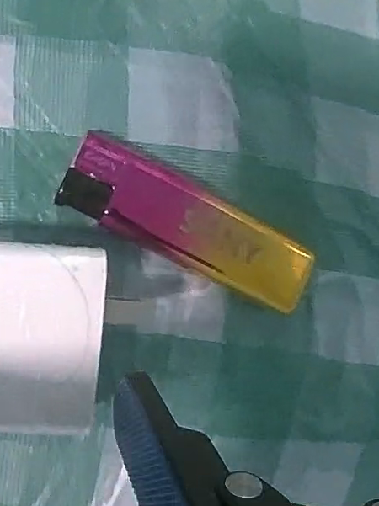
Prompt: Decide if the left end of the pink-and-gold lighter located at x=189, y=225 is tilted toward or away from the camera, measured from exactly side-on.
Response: Toward the camera

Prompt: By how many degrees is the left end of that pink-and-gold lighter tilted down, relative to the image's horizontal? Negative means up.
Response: -29

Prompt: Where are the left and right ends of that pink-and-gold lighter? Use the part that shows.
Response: x=70, y=164 and x=303, y=291

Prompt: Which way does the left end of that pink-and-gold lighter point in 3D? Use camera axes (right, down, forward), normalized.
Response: [-0.85, -0.45, -0.28]

